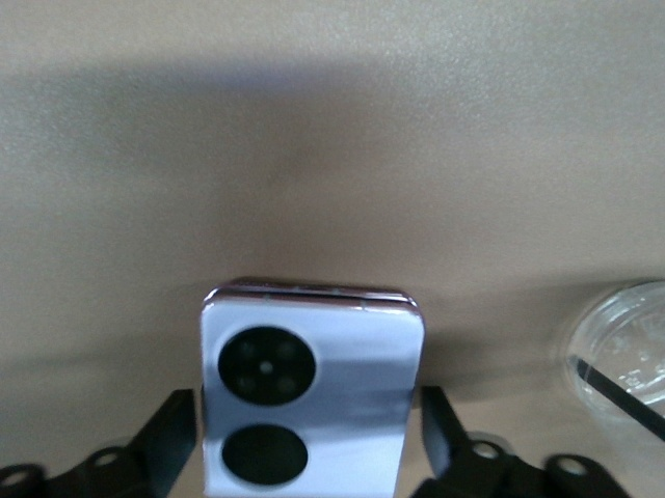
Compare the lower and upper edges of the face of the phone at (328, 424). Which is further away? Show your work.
Normal (right, down, forward): [0.04, 0.30, -0.95]
Result: Lower.
